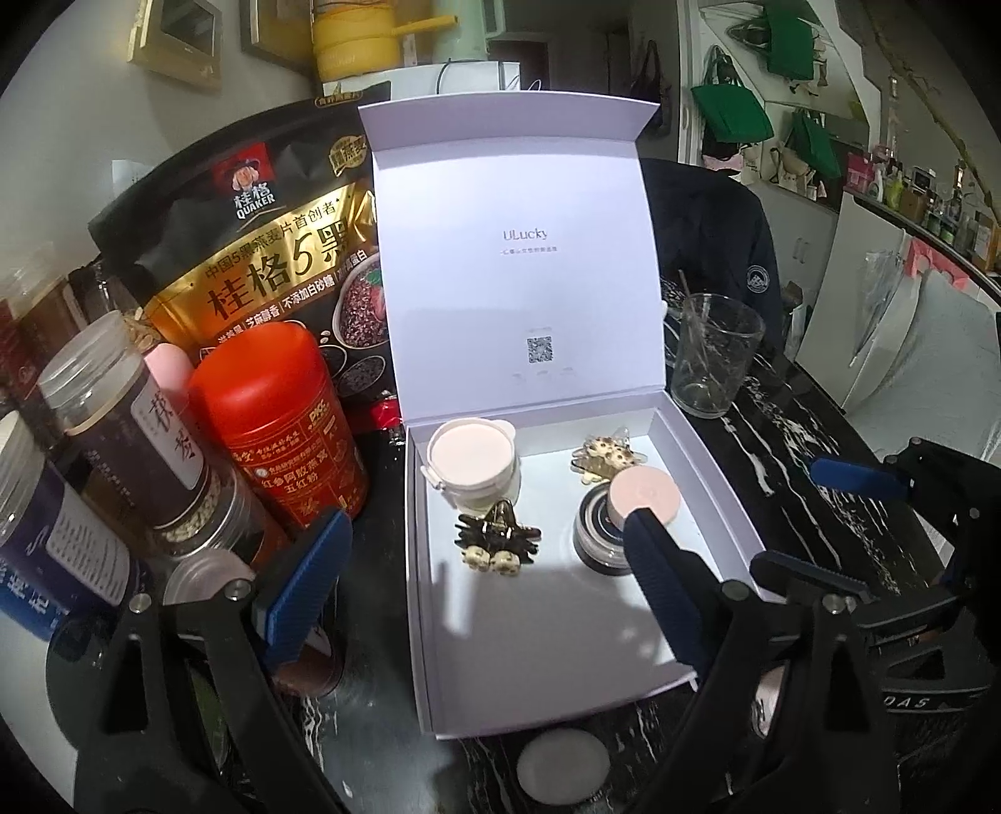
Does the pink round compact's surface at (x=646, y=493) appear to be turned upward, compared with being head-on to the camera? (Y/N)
Y
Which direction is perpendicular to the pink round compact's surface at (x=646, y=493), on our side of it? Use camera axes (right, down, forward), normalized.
[-0.07, -0.73, -0.68]
